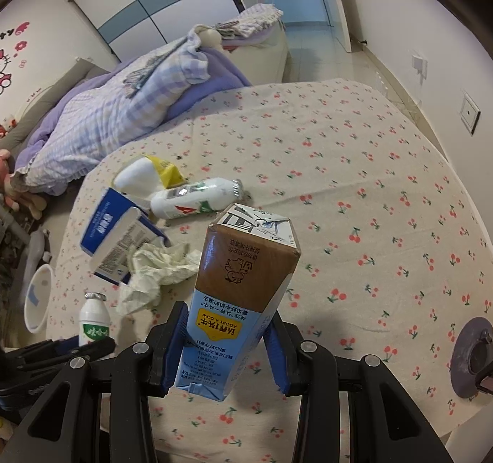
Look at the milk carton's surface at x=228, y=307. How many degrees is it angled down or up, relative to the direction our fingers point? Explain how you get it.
Normal (right, down, forward): [-0.09, 0.23, -0.97]
Fingers: [-0.10, -0.17, 0.98]
Result: down by 4°
